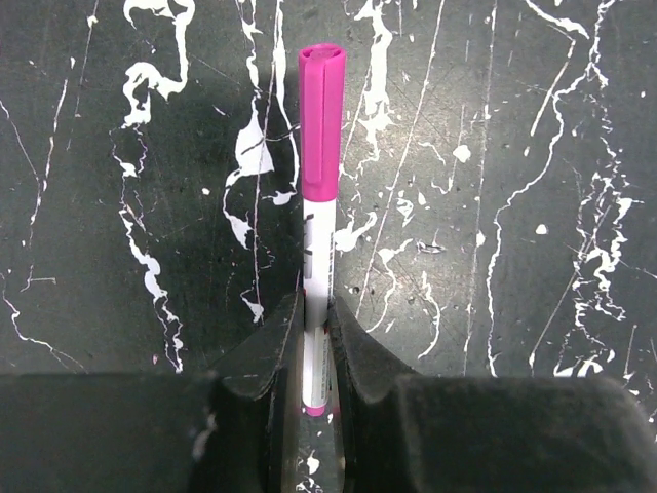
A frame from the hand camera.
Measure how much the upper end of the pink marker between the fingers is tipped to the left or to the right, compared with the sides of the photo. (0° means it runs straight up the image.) 2 degrees to the right
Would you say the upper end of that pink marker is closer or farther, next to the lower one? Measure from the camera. closer
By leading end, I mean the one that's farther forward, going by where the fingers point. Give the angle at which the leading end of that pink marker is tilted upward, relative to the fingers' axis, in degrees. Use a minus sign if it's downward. 74
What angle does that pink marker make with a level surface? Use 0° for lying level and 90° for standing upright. 19 degrees
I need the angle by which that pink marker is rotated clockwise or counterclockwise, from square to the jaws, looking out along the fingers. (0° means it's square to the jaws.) 2 degrees clockwise
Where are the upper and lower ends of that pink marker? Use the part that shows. (325,44) and (313,415)
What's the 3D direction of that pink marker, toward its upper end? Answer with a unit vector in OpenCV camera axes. [0.04, -0.83, -0.56]
